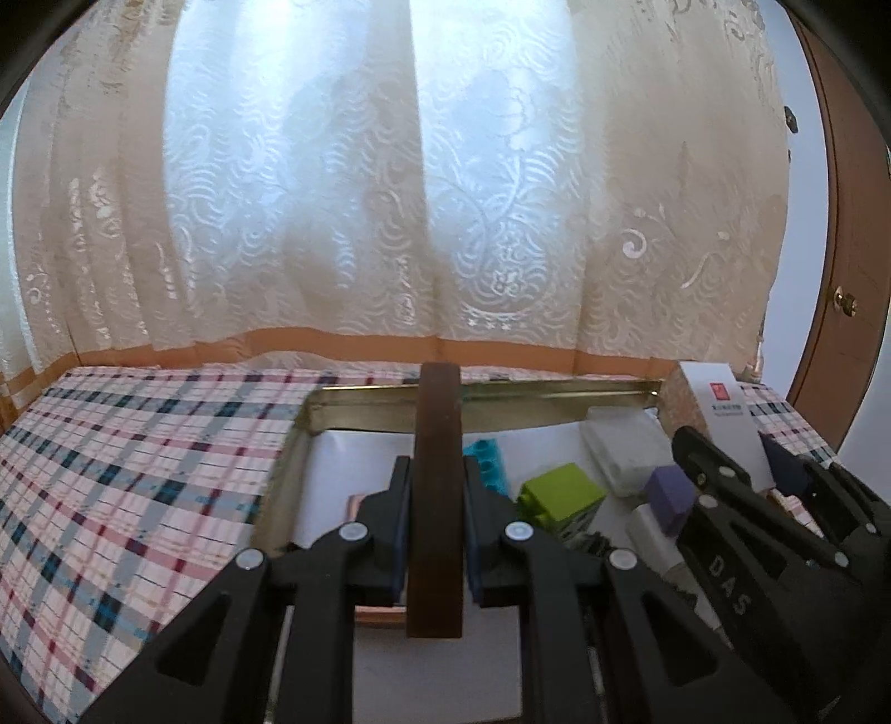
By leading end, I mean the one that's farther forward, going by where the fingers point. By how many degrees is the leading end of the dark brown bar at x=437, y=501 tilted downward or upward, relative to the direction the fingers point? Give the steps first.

Ends: upper x=438, y=363; lower x=436, y=638
Axis, lower to upper (right, down, forward): (-0.01, -0.78, 0.63)
Fingers: (-0.04, -0.21, 0.98)
Result: upward by 39°

